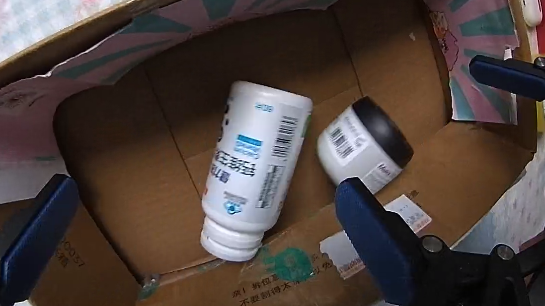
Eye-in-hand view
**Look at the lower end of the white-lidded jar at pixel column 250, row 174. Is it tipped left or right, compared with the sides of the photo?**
Left

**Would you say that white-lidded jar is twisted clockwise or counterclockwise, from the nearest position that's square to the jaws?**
Clockwise

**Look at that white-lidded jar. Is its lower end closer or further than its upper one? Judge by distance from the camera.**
Further

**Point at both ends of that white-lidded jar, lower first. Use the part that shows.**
column 228, row 260 and column 269, row 86

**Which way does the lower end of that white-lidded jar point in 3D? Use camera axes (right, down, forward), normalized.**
[-0.21, 0.95, 0.23]

